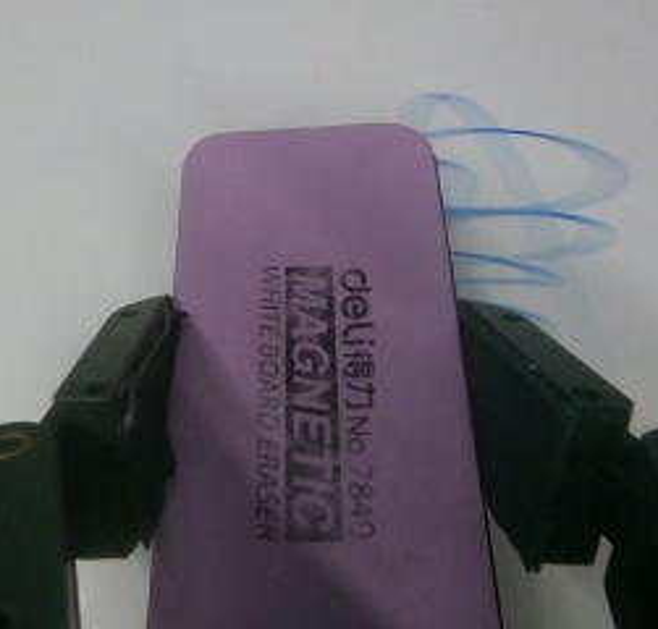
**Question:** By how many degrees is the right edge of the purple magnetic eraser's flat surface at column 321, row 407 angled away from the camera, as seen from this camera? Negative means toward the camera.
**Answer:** 1

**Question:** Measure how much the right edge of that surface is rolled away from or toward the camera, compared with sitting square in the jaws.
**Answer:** Toward by 6 degrees.

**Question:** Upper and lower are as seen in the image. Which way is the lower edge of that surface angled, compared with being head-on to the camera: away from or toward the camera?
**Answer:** Toward.

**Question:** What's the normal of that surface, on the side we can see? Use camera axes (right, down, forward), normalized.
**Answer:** x=0.02, y=-0.34, z=-0.94

